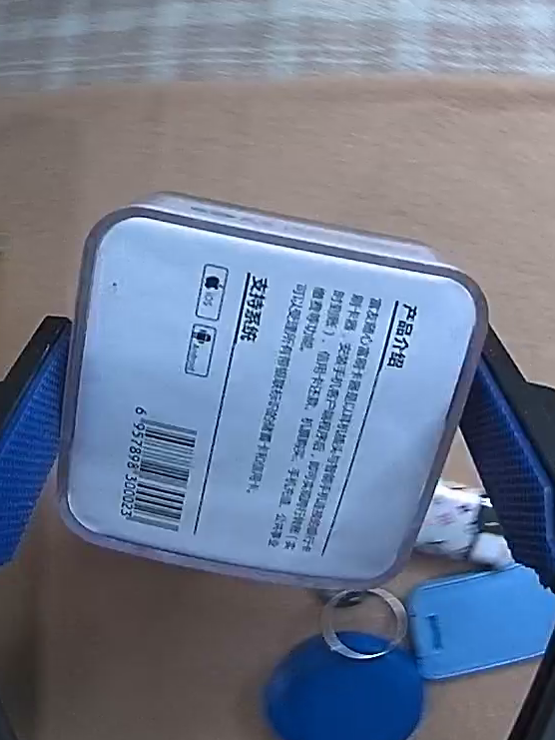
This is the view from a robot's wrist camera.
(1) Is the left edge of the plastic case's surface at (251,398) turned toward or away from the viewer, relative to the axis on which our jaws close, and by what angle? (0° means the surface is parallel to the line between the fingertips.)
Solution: 4° away.
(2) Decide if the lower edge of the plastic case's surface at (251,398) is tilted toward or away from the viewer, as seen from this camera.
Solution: Away.
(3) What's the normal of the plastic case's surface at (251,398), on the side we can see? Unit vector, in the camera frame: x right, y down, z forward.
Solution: x=-0.03, y=0.34, z=-0.94
